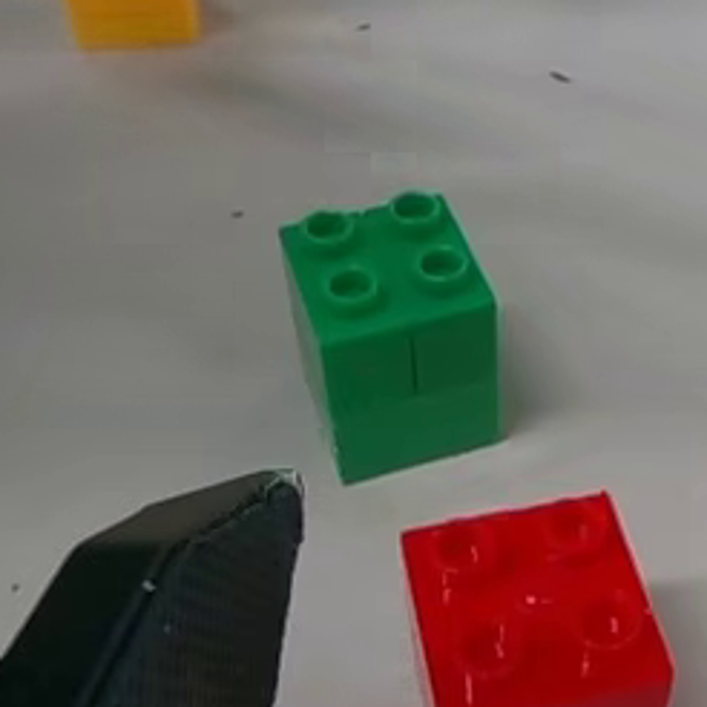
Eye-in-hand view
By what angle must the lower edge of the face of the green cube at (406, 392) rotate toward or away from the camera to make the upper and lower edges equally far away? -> Turn it 45° toward the camera
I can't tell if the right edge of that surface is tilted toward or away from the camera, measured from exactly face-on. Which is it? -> Away from the camera
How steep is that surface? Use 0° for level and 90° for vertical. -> 88°
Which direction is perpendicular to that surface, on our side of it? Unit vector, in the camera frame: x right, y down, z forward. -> (0.23, 0.66, -0.72)
